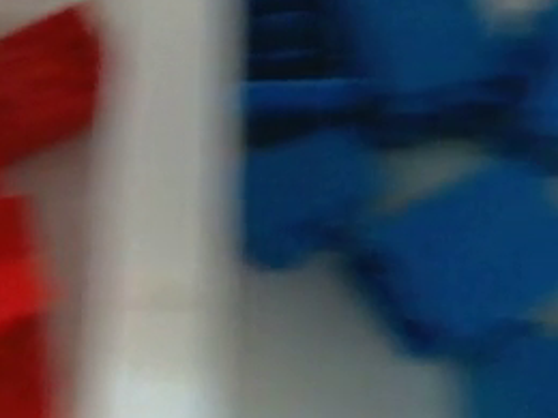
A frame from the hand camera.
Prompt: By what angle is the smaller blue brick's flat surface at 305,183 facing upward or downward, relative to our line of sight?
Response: up by 19 degrees

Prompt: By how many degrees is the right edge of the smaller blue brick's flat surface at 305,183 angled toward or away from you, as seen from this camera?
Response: away by 8 degrees

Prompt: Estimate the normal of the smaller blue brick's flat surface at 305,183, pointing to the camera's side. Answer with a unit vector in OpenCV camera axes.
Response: (0.11, -0.30, -0.95)

